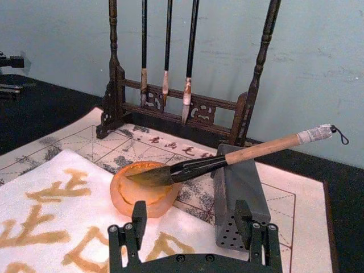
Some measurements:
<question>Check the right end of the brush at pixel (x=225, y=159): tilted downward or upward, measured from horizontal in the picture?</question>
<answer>Up.</answer>
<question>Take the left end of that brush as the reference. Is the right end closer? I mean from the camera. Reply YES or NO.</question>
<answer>YES</answer>
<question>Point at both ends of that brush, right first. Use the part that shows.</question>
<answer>(x=336, y=128) and (x=129, y=186)</answer>
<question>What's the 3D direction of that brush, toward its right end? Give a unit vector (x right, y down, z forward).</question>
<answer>(0.89, -0.30, -0.35)</answer>
